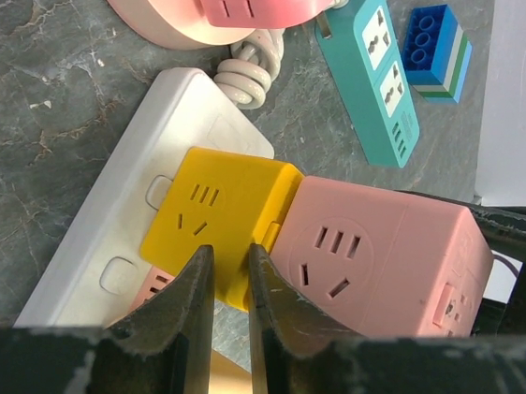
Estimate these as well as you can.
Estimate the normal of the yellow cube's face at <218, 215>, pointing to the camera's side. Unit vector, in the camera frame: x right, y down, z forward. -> (-0.50, -0.37, -0.78)
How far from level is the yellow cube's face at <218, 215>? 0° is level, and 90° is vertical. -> 87°
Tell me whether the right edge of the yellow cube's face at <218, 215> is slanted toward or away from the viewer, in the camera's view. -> Toward
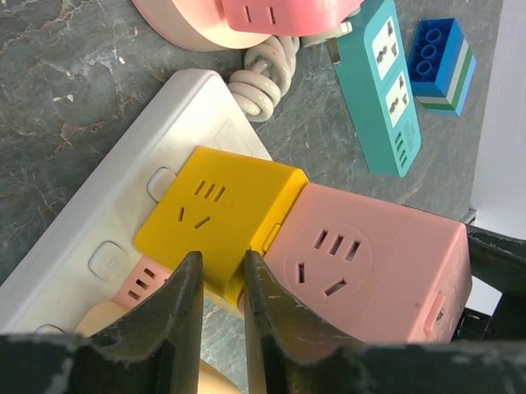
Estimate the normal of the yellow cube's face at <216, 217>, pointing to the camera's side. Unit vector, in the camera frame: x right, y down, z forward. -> (-0.44, -0.48, -0.76)
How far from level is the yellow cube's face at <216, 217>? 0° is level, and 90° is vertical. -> 88°
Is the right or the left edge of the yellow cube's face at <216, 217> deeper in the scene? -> Left
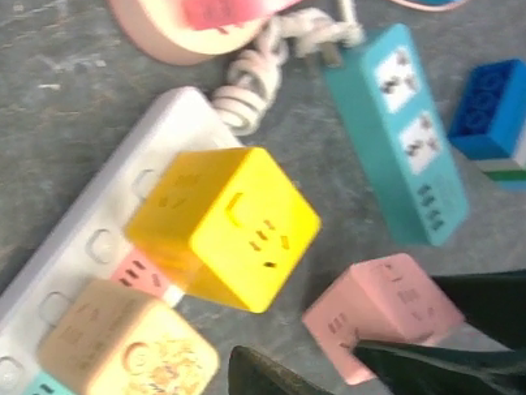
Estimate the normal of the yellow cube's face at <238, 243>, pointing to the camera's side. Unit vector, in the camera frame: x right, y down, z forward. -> (0.69, 0.03, -0.73)
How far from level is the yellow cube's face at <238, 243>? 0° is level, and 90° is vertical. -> 1°
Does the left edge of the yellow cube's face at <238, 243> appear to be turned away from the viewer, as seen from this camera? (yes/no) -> No
